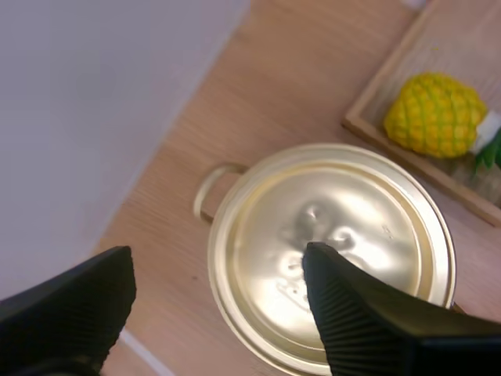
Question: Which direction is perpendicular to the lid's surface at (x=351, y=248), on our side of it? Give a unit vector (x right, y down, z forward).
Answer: [-0.24, -0.02, -0.97]

